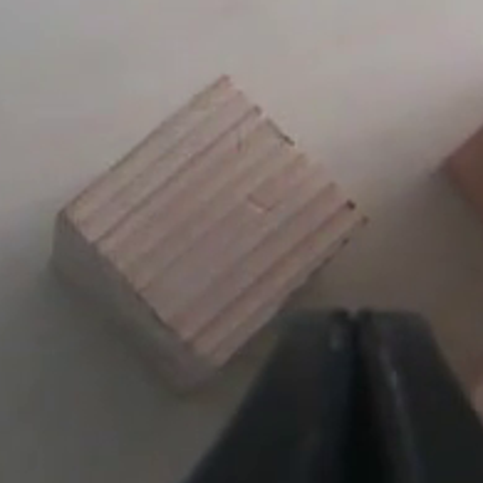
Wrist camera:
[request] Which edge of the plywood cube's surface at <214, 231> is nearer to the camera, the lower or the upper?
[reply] The lower edge
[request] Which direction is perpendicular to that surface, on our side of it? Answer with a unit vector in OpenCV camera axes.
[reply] x=0.15, y=-0.24, z=-0.96
